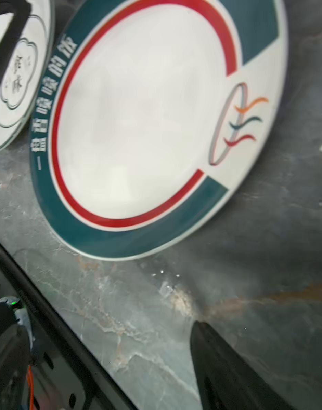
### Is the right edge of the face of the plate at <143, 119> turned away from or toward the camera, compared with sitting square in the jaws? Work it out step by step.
Normal (right, down, forward): [-0.44, -0.09, -0.89]
Line between the fingertips: [0.98, 0.01, 0.21]
Result: toward

